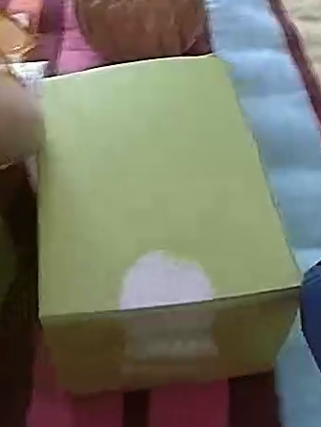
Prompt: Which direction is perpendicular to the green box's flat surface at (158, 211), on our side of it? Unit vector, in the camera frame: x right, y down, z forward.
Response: [-0.04, -0.59, -0.80]

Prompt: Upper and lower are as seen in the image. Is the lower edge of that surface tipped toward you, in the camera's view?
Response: Yes.

